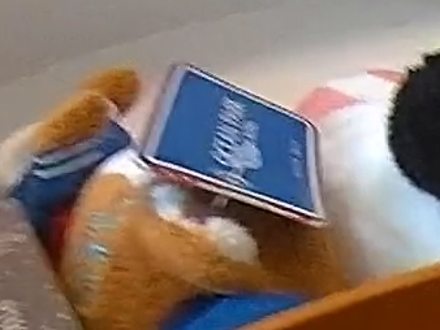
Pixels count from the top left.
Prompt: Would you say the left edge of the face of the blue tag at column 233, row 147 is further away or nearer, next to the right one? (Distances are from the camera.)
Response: nearer

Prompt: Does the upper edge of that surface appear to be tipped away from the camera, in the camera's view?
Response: yes

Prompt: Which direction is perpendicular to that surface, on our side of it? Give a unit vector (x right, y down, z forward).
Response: (0.42, -0.84, -0.33)

